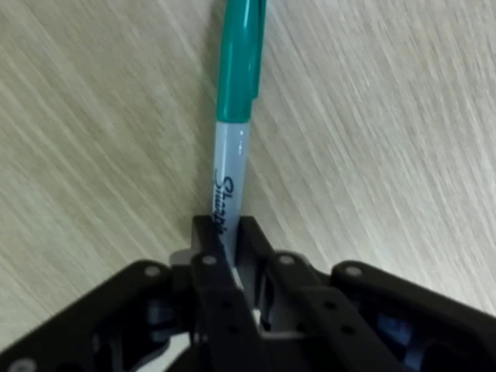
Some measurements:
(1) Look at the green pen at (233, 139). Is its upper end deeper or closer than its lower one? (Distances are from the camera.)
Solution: Closer.
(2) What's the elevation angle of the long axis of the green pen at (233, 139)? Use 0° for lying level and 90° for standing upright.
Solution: 2 degrees.
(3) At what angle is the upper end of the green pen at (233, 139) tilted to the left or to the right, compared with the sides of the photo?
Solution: 5 degrees to the right.
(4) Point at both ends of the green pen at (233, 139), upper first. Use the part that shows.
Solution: (245, 0) and (222, 264)
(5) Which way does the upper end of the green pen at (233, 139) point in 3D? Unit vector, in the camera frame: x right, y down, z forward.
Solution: (0.10, -0.94, -0.34)
